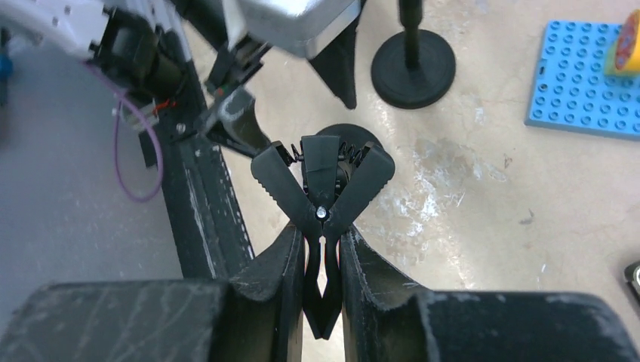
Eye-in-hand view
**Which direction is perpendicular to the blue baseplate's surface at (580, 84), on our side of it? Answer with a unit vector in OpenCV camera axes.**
[-0.28, -0.19, -0.94]

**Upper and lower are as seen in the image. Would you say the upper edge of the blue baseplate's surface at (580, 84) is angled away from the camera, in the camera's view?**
Yep.

